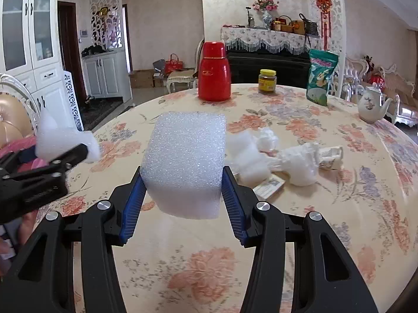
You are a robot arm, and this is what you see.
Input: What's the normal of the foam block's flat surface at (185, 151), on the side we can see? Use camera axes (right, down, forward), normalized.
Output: (-0.03, -0.50, -0.87)
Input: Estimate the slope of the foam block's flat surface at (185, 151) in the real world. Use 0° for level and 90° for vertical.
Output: 24 degrees
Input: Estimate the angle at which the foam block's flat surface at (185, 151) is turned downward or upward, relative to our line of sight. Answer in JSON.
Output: {"direction": "up", "degrees": 32}
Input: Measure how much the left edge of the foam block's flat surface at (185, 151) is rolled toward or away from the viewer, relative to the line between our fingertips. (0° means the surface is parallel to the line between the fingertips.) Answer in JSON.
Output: {"direction": "away", "degrees": 8}
